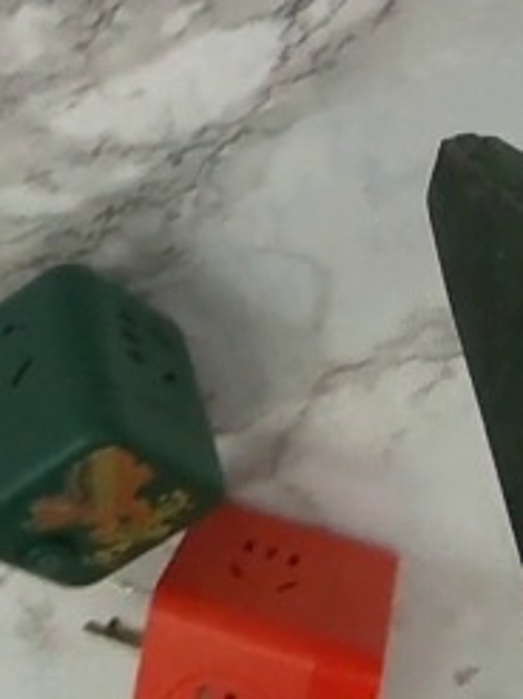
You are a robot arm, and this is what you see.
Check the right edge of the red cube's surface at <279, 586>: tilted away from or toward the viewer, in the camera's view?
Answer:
away from the viewer
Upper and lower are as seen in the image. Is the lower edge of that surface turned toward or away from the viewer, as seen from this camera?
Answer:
toward the viewer
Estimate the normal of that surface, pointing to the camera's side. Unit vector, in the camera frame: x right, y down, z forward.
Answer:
(0.16, -0.90, -0.40)
